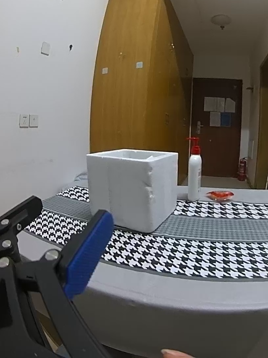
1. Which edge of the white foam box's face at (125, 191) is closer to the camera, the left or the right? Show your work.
Normal (right, down, forward): x=-0.47, y=0.22, z=-0.85
Result: Right.
